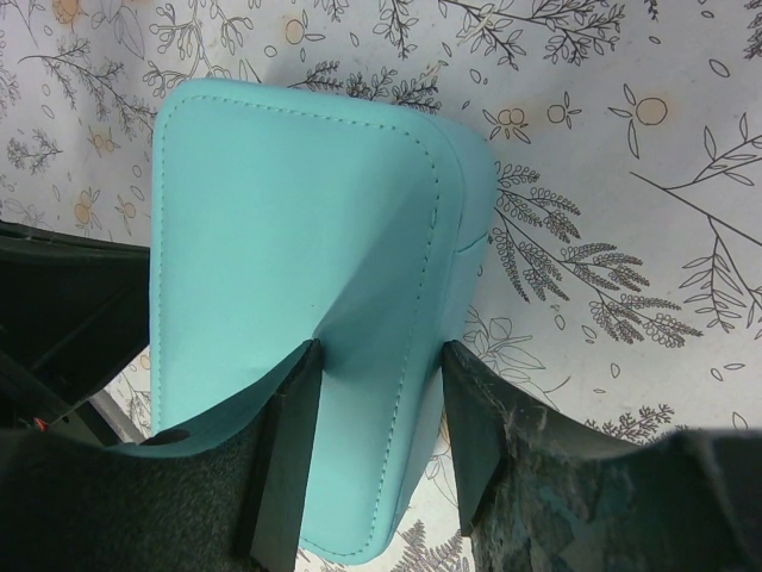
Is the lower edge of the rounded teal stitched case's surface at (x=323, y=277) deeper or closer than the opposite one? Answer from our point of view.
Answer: deeper
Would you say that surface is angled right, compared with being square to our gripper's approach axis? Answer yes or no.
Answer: no
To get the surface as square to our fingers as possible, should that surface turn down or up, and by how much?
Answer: turn it down by 36°
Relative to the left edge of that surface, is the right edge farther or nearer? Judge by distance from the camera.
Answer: nearer
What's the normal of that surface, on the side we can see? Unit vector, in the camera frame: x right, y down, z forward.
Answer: [-0.38, 0.22, -0.90]
